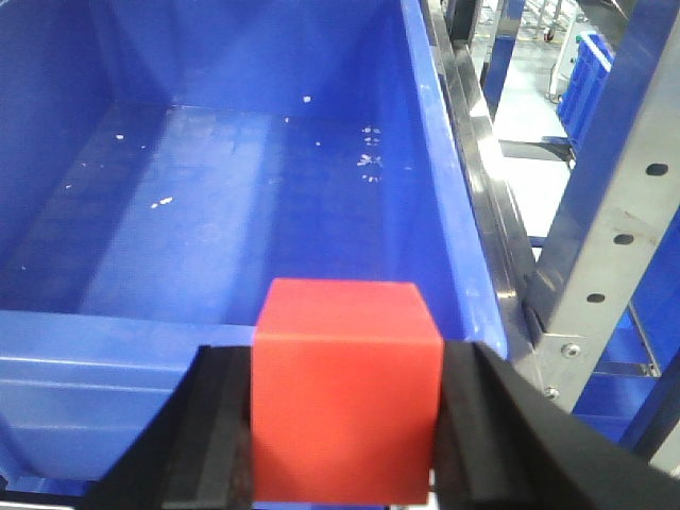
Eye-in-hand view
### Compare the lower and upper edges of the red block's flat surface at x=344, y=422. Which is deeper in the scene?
The lower edge

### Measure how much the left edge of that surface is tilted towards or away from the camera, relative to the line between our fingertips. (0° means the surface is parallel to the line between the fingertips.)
Towards the camera by 3°

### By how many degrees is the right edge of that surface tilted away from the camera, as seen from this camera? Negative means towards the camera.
5

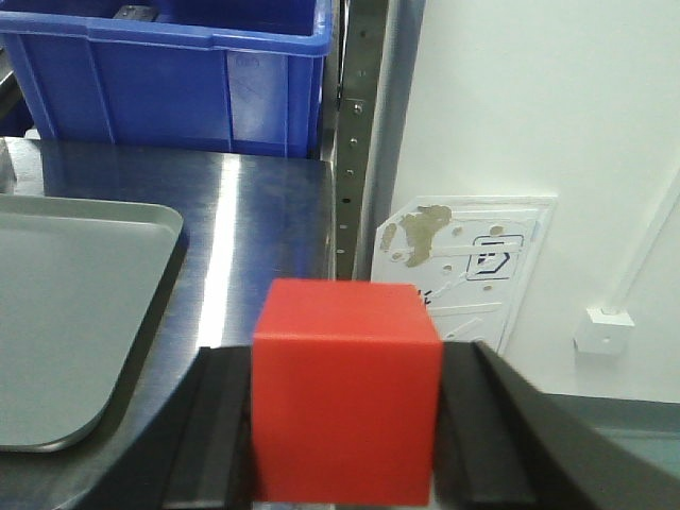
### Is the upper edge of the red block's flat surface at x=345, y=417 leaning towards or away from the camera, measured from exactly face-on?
Towards the camera

